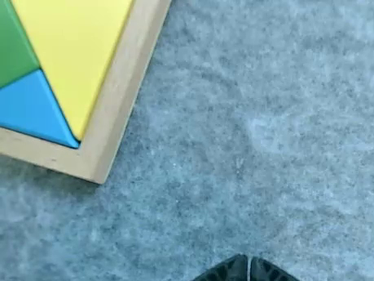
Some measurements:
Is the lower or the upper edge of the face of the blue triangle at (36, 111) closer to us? Lower
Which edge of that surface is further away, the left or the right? Left
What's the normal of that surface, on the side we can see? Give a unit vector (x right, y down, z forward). x=-0.22, y=-0.26, z=-0.94
